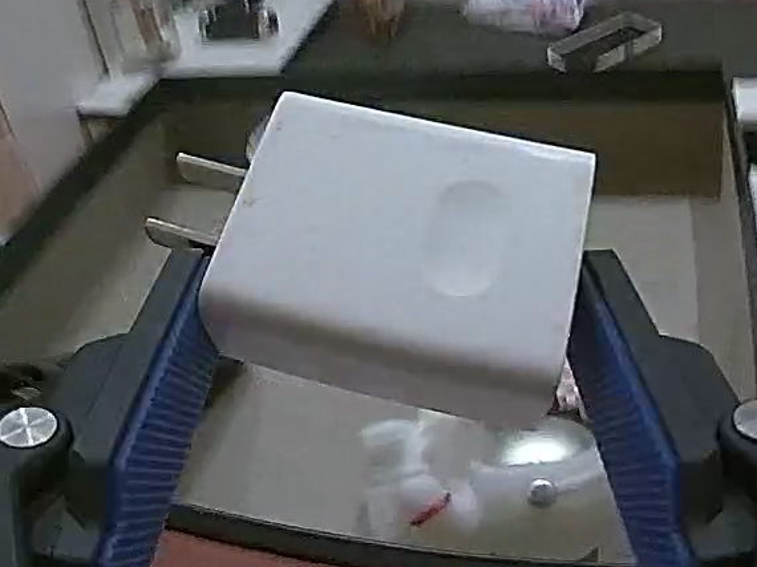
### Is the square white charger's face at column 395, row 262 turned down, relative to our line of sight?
no

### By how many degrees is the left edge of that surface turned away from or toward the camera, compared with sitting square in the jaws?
toward by 1 degree

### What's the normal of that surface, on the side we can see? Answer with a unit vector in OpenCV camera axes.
x=0.02, y=-0.35, z=-0.94

